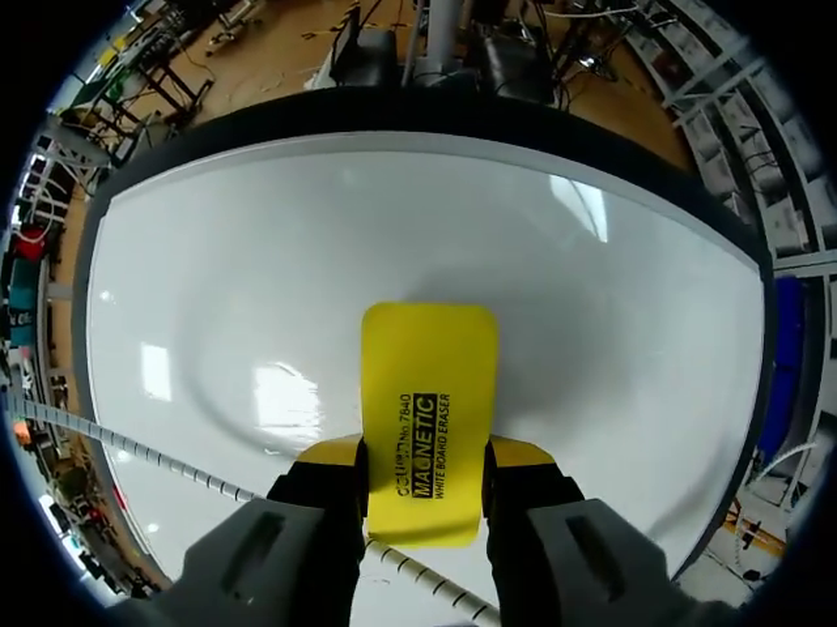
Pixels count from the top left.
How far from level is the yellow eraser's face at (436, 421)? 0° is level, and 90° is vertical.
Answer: 5°.
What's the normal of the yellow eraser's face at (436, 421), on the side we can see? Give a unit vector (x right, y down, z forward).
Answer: [-0.03, -0.12, -0.99]
